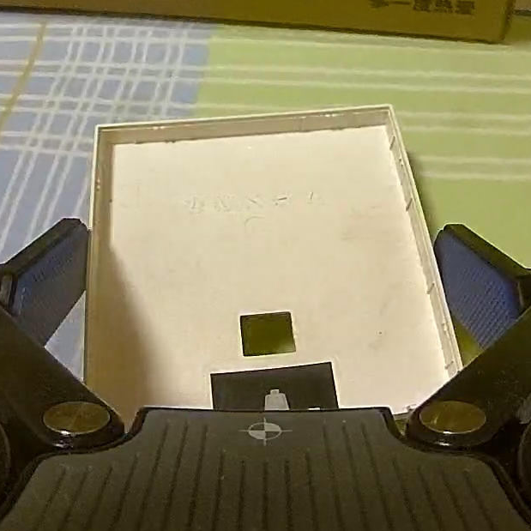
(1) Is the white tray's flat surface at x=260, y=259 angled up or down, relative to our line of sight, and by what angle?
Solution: Up by 24 degrees
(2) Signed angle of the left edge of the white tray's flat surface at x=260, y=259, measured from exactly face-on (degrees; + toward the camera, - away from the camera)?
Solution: 1
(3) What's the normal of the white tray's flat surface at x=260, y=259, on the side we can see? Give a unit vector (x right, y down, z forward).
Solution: x=0.02, y=-0.40, z=-0.92
